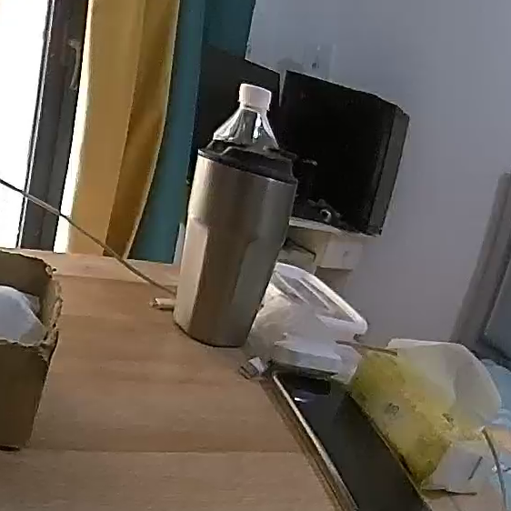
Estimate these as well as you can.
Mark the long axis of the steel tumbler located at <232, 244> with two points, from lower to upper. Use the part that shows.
<208, 345> and <249, 142>

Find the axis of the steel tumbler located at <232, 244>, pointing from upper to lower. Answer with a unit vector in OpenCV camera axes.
[-0.25, 0.93, 0.26]

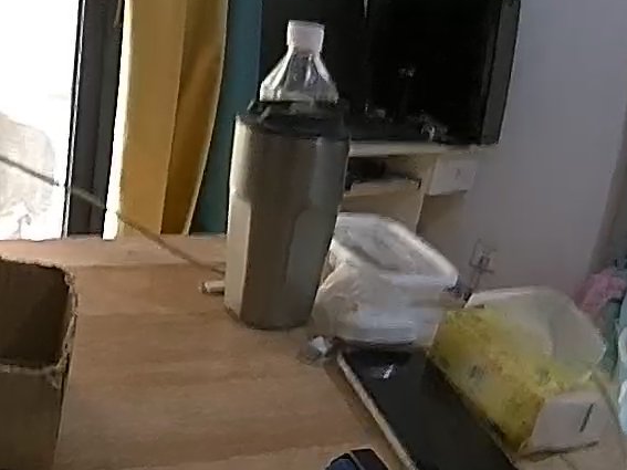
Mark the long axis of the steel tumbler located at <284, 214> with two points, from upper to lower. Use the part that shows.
<296, 98> and <267, 331>

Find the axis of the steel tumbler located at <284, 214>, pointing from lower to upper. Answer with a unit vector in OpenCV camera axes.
[0.14, -0.93, -0.35]

